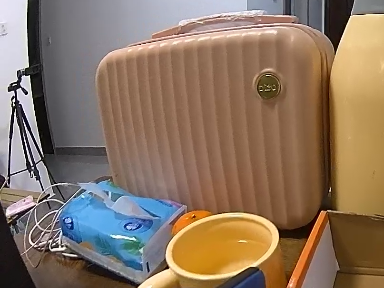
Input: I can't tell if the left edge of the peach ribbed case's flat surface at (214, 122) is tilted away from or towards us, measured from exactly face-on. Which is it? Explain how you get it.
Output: Normal (right, down, forward): x=-0.50, y=0.30, z=-0.81
Result: Away.
